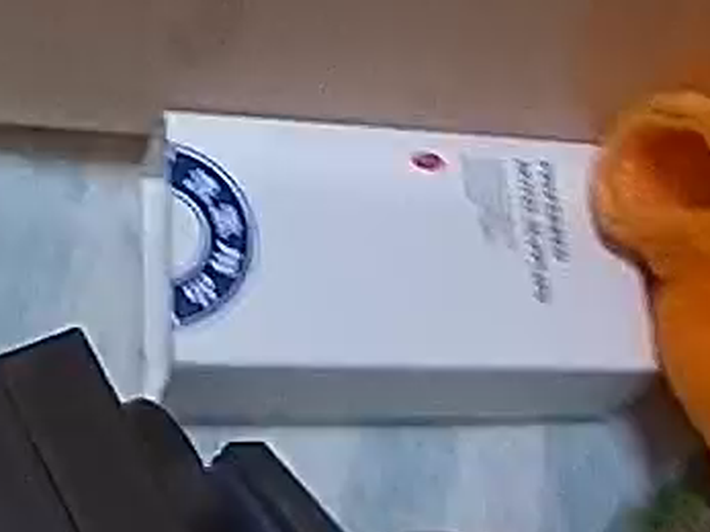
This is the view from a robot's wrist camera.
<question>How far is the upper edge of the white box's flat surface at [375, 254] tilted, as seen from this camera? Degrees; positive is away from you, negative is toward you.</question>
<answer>24</answer>
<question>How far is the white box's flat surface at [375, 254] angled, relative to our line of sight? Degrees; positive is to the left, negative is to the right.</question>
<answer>-19</answer>
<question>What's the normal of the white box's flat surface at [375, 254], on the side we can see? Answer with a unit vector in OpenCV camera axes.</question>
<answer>x=0.29, y=-0.38, z=-0.88</answer>
